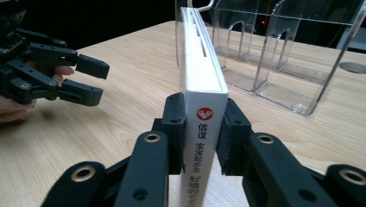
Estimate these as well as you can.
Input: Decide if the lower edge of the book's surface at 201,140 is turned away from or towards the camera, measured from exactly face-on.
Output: Away from the camera
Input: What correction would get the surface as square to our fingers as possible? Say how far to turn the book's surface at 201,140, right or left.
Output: Turn it left by 1 degree
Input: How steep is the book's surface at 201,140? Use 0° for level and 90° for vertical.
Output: 84 degrees
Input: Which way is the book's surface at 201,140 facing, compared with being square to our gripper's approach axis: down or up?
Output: Down
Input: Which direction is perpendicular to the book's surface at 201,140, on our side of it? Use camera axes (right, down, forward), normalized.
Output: [0.01, 0.51, -0.86]
